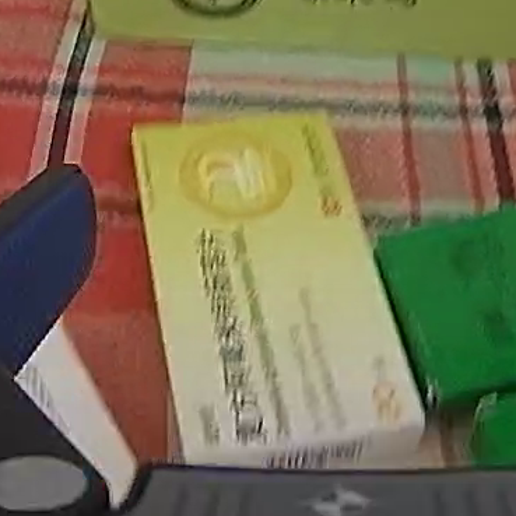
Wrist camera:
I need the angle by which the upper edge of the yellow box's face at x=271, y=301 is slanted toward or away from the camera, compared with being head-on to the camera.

31 degrees away

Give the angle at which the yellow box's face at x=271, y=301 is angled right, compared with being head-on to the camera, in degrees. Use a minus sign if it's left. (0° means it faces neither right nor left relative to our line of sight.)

4

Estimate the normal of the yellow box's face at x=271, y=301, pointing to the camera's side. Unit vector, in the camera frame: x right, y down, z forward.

[0.05, -0.55, -0.83]

